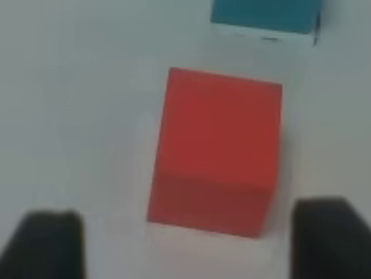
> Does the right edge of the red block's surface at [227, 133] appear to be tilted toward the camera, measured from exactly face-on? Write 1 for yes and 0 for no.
0
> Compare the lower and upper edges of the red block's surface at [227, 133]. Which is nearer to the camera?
Lower.
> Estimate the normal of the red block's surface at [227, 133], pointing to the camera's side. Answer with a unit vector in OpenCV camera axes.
(0.11, -0.43, -0.90)
